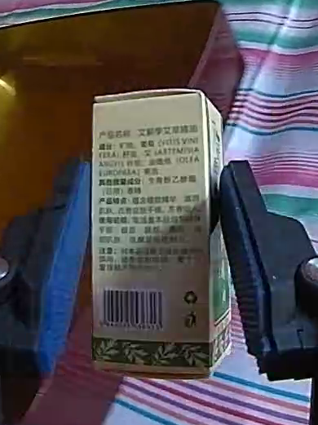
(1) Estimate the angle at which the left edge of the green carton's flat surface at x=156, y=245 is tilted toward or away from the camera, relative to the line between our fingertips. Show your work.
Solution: Normal (right, down, forward): (-0.25, -0.03, -0.97)
Line between the fingertips: (1.00, 0.00, 0.02)
Result: 16° away
